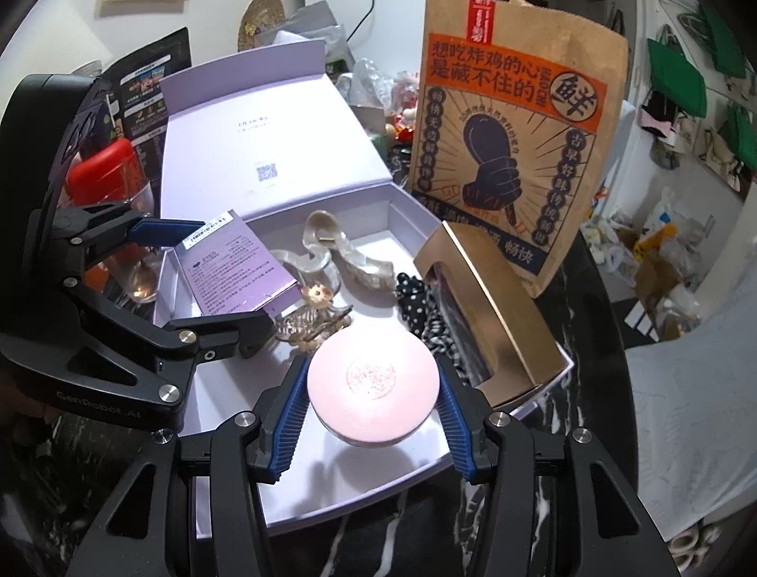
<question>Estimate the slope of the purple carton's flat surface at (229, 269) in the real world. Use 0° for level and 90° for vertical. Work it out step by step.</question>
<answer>Normal (right, down, forward): x=0.00, y=-0.59, z=-0.81
Up: x=0.01, y=-0.67, z=-0.74
Result: 6°</answer>
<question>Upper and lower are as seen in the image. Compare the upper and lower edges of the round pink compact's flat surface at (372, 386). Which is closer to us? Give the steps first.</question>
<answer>Normal (right, down, forward): x=-0.01, y=-0.63, z=-0.78
Result: lower</answer>
